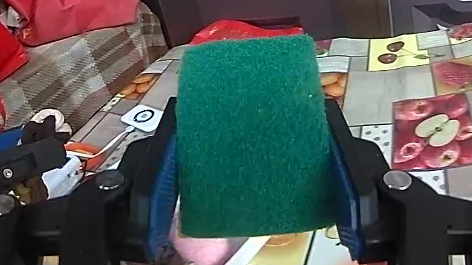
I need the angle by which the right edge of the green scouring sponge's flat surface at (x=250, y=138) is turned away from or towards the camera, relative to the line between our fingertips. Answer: Towards the camera by 6°.
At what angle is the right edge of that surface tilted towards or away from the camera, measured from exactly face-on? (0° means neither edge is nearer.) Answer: Towards the camera by 6°.
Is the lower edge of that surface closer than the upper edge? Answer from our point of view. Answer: Yes.
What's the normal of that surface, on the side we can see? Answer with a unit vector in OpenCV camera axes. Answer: [-0.13, -0.29, -0.95]
